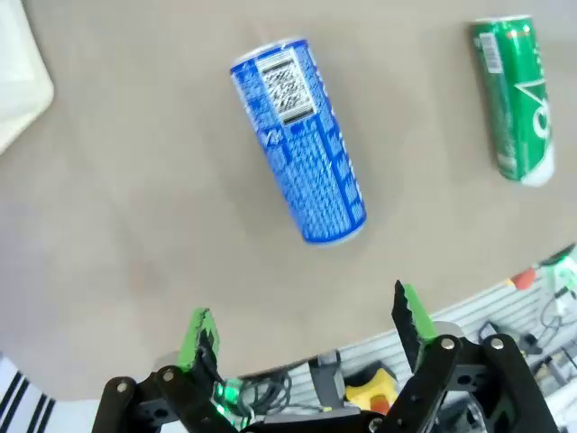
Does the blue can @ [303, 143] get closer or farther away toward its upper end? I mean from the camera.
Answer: Closer
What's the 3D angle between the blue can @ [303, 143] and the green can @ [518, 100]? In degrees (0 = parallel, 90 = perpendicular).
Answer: 1 degree
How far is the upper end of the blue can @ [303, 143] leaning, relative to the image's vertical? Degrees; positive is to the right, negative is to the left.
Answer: -20
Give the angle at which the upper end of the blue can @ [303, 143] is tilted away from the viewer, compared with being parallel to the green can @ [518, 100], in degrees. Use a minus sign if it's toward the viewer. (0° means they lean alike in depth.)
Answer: -1
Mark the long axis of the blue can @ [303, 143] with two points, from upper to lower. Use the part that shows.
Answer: [265, 45] and [338, 241]
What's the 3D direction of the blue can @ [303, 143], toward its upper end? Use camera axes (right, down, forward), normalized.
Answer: x=-0.35, y=-0.84, z=-0.41
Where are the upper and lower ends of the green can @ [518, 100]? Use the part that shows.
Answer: [498, 16] and [527, 186]
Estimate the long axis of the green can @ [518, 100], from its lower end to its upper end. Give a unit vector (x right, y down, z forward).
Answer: x=-0.35, y=-0.85, z=-0.39
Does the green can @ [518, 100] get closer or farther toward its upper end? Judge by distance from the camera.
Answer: Closer
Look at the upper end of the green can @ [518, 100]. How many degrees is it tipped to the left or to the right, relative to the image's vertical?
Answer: 9 degrees to the left
